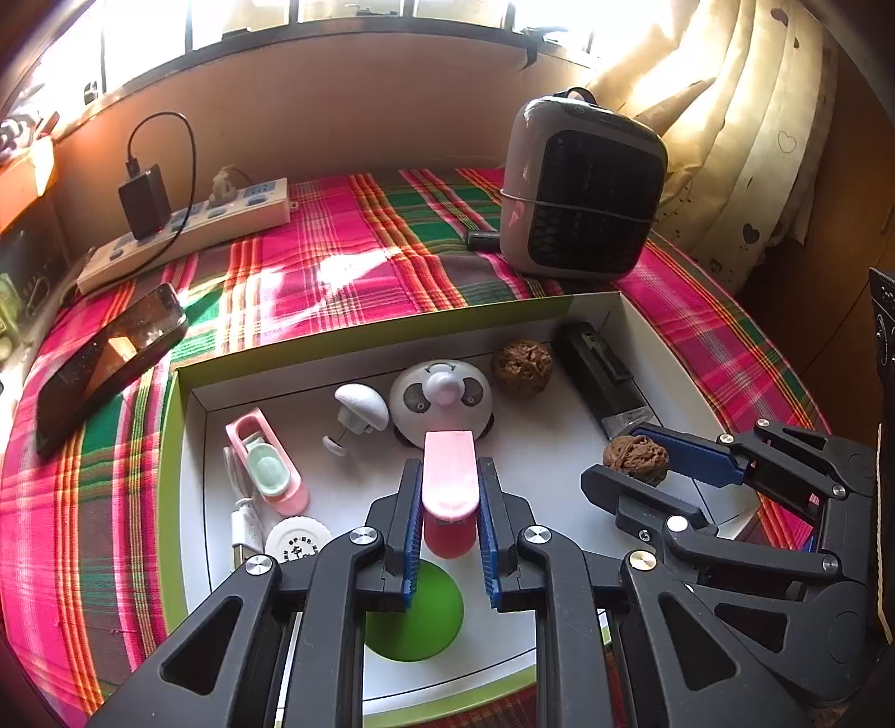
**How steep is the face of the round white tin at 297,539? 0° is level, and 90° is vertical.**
1 deg.

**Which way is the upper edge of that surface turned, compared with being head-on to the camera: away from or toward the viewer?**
Away.

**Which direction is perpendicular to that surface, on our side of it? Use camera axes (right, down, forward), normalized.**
[0.11, -0.66, -0.75]

